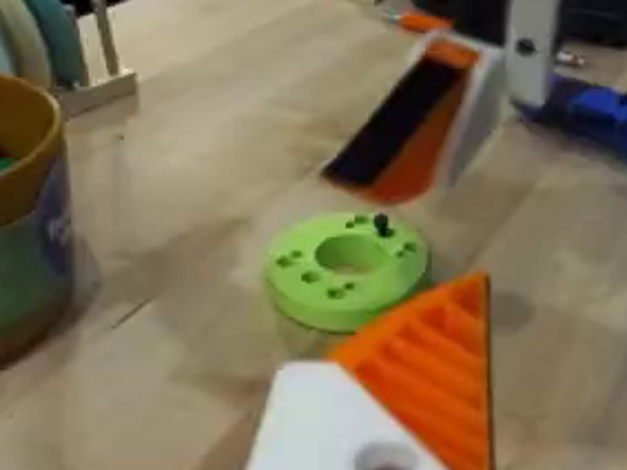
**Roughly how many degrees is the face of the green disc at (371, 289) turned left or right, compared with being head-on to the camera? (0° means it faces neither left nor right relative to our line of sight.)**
0°

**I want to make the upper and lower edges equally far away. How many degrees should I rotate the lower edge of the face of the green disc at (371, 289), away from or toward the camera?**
Turn it away from the camera by 51°

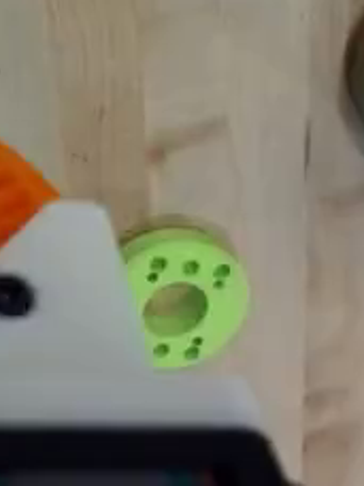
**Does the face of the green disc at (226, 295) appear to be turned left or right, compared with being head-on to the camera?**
Right

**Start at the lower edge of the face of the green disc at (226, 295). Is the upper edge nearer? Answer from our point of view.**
Yep

